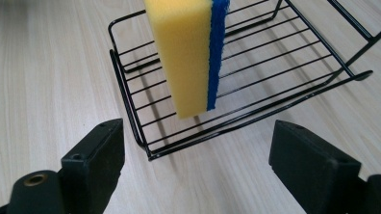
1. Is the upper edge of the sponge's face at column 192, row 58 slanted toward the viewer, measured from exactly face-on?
yes
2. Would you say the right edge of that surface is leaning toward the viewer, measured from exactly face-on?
no
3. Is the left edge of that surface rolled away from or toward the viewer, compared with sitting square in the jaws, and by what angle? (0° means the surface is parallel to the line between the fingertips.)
13 degrees toward the viewer
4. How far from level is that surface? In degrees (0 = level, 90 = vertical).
89 degrees
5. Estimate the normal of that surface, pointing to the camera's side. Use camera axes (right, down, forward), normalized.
(0.25, 0.88, -0.41)
